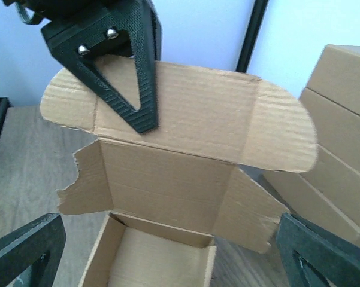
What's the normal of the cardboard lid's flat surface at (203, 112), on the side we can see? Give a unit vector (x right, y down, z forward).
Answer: [-0.12, 0.15, -0.98]
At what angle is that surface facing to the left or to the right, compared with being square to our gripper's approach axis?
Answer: To the left by 10 deg
